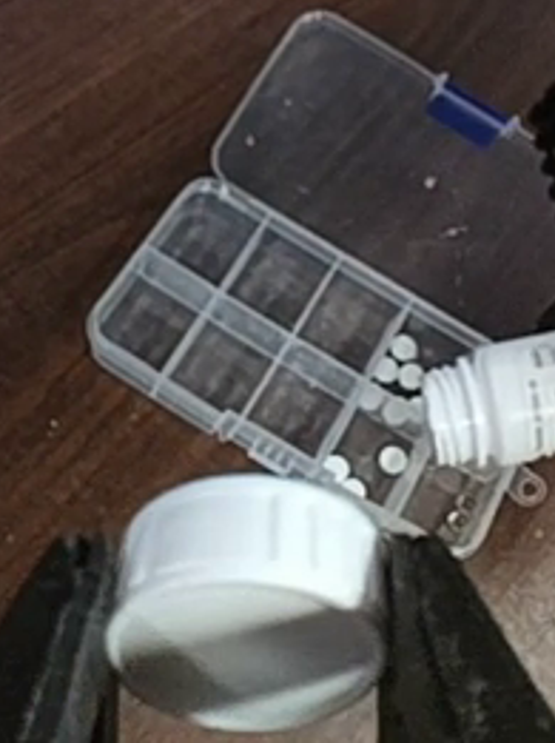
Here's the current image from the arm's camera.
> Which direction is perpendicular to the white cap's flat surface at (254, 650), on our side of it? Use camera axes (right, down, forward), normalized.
[-0.01, 0.60, -0.80]
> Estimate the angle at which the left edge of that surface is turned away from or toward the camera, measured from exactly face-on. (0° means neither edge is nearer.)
3° away from the camera
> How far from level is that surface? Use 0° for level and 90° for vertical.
58°
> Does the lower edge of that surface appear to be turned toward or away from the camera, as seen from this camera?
away from the camera
